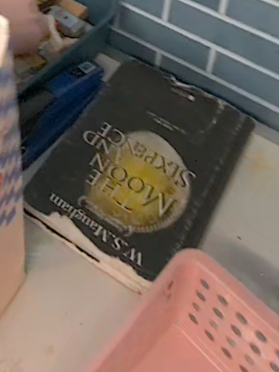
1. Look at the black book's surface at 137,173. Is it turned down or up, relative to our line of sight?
Up
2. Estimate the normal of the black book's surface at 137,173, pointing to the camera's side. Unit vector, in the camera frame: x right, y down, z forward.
[0.14, -0.57, -0.81]
